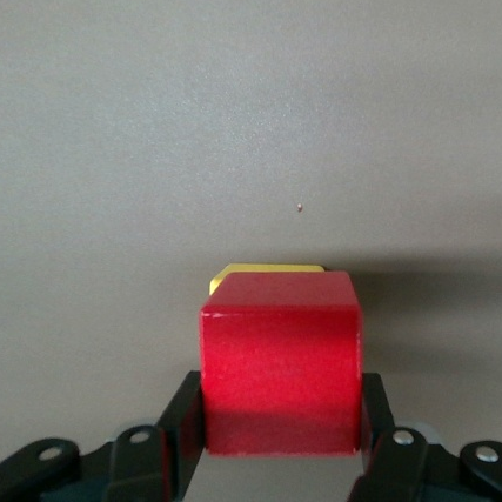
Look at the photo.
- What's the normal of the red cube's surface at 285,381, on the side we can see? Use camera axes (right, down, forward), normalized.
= x=-0.14, y=0.18, z=-0.97
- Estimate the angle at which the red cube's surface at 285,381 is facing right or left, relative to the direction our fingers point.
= 0 degrees
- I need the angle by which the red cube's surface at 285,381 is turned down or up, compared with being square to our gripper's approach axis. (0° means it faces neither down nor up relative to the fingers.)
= down by 2 degrees
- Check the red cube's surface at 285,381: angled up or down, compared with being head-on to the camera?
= down
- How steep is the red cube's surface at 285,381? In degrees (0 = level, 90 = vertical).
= 3 degrees
